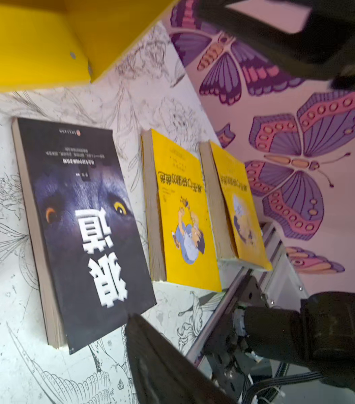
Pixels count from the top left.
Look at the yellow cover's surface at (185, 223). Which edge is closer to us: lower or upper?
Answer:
Lower.
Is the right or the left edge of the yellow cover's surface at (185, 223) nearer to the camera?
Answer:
Left.
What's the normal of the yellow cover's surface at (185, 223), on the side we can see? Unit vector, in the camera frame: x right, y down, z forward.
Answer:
(0.88, -0.25, -0.42)
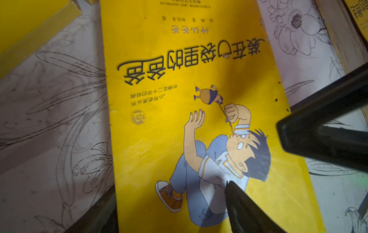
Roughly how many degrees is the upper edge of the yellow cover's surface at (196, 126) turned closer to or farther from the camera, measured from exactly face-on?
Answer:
Farther by 4 degrees.
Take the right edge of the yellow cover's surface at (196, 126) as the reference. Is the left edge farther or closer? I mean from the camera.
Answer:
Closer.
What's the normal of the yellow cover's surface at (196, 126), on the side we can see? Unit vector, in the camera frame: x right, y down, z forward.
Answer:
(0.25, -0.13, -0.96)
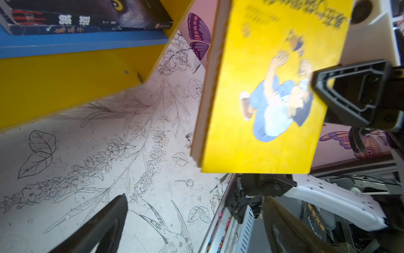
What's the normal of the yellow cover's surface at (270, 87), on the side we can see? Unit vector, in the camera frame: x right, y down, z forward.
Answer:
(0.34, 0.19, -0.92)
